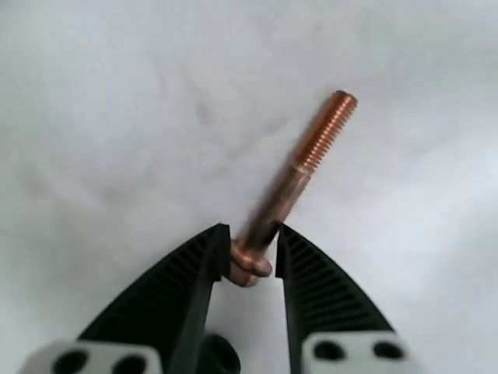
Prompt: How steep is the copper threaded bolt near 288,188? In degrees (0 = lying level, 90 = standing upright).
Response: 0 deg

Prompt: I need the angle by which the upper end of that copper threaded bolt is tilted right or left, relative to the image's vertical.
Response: 31 deg right

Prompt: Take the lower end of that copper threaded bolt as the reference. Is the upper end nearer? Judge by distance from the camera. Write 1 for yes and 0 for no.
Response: 1

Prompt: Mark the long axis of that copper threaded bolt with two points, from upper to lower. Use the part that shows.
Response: 347,93 and 231,281

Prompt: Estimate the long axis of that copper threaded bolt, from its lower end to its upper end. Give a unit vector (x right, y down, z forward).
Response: x=0.49, y=-0.84, z=-0.23

